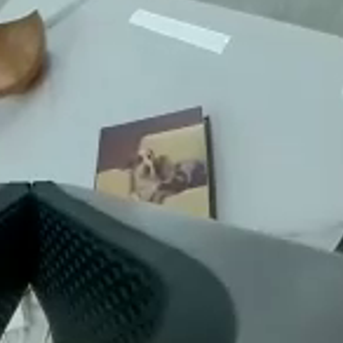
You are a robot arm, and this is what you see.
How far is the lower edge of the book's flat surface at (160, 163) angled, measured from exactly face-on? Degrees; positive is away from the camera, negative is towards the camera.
-21
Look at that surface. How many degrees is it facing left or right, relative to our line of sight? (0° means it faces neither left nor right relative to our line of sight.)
26° left
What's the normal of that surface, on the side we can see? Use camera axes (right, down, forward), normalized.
(-0.39, -0.30, -0.87)
